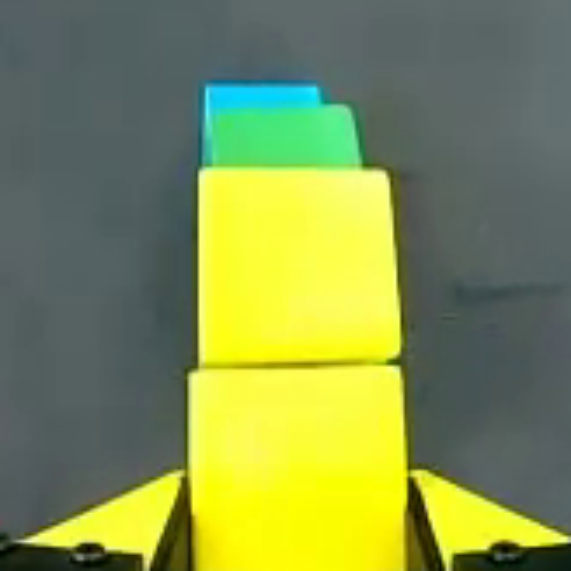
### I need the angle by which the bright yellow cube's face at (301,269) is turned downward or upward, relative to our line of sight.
up by 14°

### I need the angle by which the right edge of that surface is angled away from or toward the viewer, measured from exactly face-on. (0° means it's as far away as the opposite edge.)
away by 1°

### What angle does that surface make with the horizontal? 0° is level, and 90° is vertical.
5°

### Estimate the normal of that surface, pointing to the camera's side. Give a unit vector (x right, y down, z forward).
[0.00, -0.23, -0.97]

